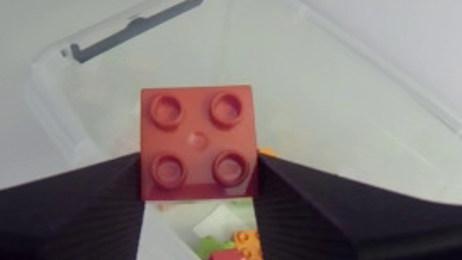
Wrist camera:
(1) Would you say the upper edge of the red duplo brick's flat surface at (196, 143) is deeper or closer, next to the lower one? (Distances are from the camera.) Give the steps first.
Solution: Normal (right, down, forward): (0.07, -0.20, -0.98)
Result: deeper
